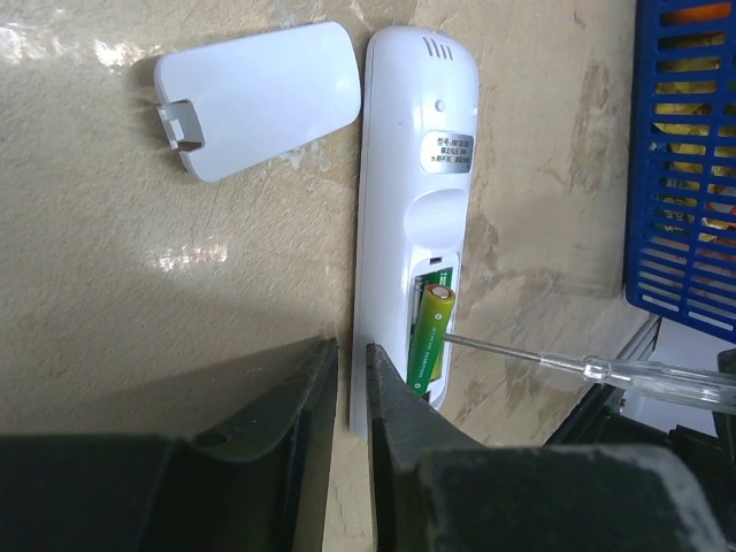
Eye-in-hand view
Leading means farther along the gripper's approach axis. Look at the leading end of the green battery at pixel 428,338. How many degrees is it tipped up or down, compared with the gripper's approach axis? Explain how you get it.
Ends: upper 441,285; lower 414,393
Axis, lower to upper (right, down, forward): [0.14, -0.88, -0.45]
Fingers: [0.00, -0.74, 0.67]
Result: Up by 70 degrees
